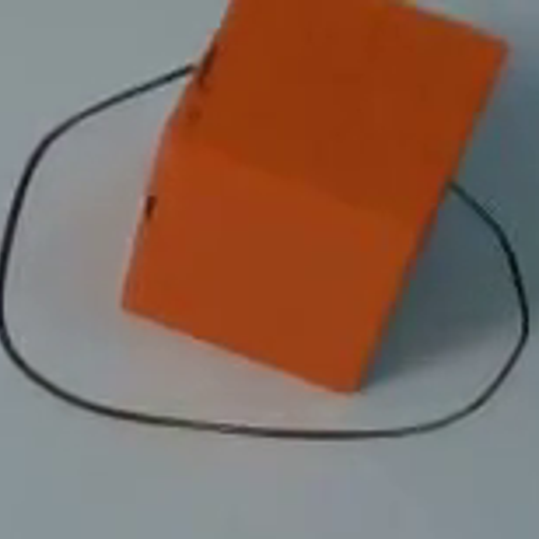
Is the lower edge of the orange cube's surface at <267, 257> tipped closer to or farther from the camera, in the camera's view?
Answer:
farther
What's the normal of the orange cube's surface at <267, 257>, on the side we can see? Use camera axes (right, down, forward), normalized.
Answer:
x=-0.29, y=0.70, z=-0.65
